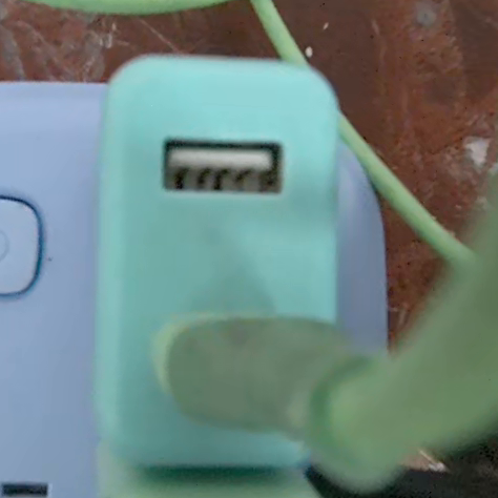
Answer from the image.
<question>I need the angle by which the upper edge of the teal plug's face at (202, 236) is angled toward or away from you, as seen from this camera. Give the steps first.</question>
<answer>Normal (right, down, forward): (0.17, -0.01, -0.99)
Result: away by 2°</answer>
